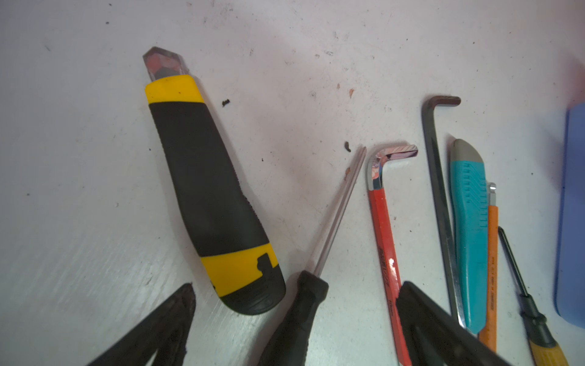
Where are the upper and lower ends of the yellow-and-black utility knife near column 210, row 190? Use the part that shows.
column 154, row 47 and column 259, row 316
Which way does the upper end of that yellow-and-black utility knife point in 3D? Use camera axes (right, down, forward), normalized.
(-0.40, -0.92, 0.02)
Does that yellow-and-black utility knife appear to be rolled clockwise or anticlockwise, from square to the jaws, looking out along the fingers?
anticlockwise
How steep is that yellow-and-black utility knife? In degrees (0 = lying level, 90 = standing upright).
3 deg
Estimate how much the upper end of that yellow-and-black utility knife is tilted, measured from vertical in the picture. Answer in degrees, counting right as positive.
-21
